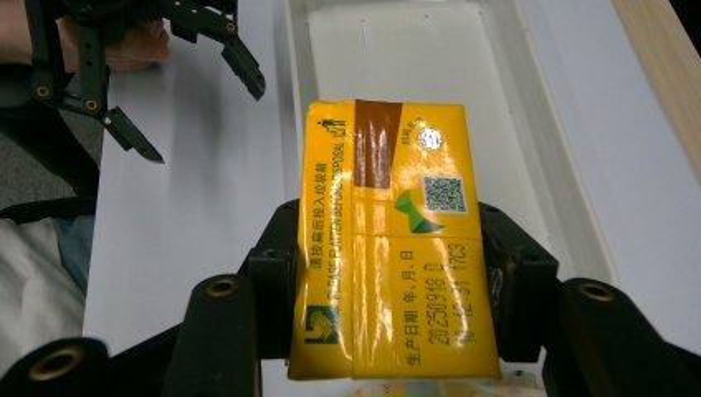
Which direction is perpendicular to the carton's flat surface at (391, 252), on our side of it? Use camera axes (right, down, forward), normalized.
[0.00, -0.33, -0.95]
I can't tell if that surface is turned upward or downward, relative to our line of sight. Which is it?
up
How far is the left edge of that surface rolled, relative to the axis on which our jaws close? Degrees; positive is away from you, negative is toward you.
0
